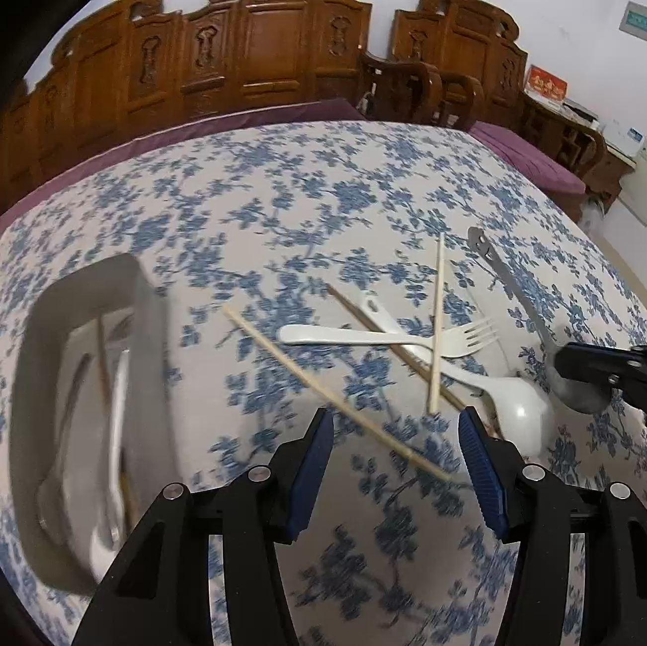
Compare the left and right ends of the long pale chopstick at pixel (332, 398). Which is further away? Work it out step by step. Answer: Ends: right (450, 481); left (223, 305)
Axis, left to right (right, down, forward): (0.75, 0.55, -0.37)
Result: left
